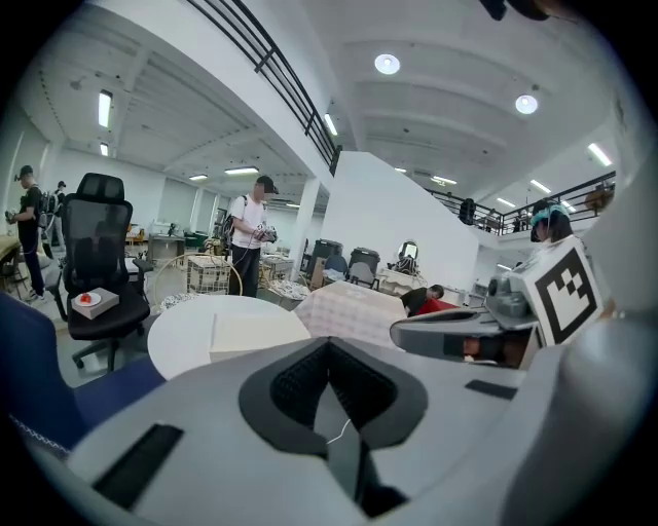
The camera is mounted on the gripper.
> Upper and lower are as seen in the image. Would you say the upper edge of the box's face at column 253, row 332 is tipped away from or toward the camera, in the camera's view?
Away from the camera.
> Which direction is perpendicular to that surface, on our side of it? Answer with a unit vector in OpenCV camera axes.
x=0.22, y=-0.96, z=-0.17
